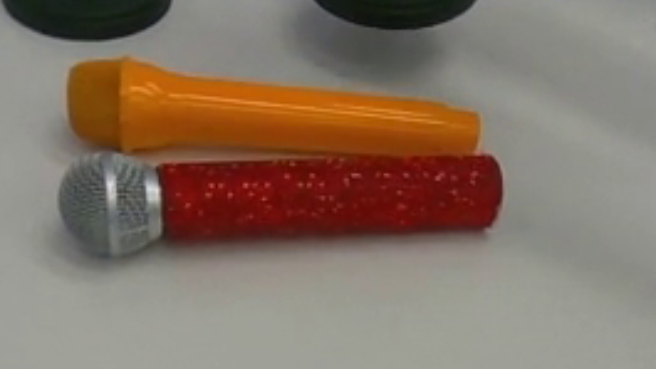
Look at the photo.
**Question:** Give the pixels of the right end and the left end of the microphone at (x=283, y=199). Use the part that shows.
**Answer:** (x=501, y=194) and (x=59, y=206)

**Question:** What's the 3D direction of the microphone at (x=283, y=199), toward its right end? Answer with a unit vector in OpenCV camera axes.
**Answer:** x=0.97, y=-0.02, z=0.25

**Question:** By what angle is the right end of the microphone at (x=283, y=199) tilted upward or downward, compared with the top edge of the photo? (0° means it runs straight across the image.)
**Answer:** 2 degrees up

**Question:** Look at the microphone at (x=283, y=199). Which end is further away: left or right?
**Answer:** right

